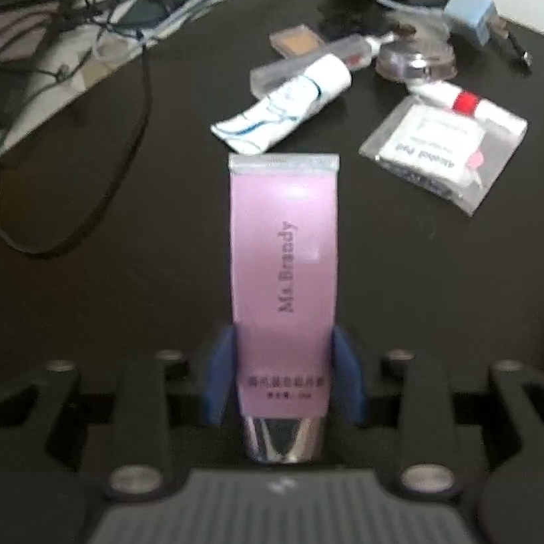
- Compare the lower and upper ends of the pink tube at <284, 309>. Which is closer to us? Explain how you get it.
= Ends: lower <280, 462>; upper <287, 154>
Axis, upper to lower (right, down, forward): [-0.01, 0.95, 0.32]
Result: Upper
